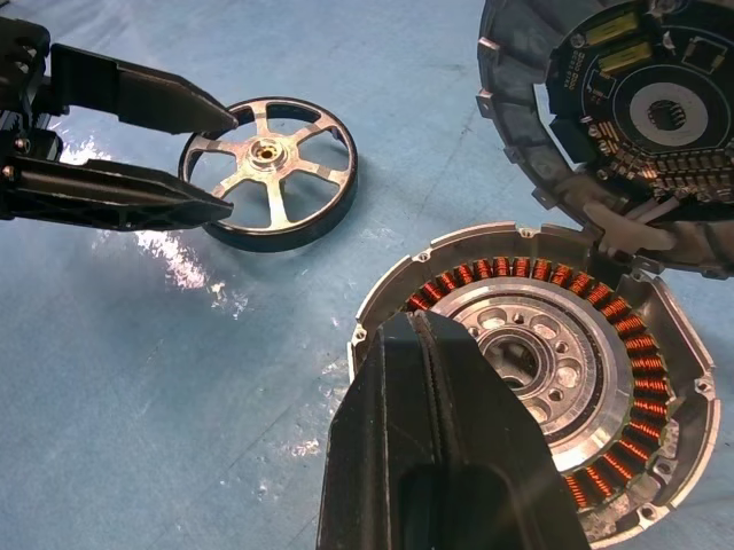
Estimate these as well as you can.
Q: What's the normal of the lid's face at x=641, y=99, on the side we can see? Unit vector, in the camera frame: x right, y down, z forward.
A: (-0.68, 0.70, -0.22)
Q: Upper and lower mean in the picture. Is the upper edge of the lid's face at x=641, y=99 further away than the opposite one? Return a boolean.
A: false
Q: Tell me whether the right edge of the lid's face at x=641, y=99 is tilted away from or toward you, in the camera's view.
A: toward me
